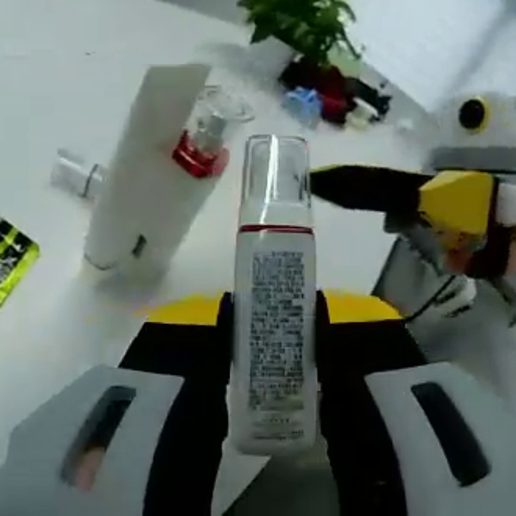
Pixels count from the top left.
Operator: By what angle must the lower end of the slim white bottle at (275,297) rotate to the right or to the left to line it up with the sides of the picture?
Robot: 0 degrees.
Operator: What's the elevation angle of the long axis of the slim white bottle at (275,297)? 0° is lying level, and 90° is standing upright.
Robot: 28 degrees.
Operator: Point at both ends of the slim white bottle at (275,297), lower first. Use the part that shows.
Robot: (275,454) and (274,136)
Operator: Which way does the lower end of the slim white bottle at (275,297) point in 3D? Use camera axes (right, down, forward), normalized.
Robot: (-0.01, 0.98, -0.18)
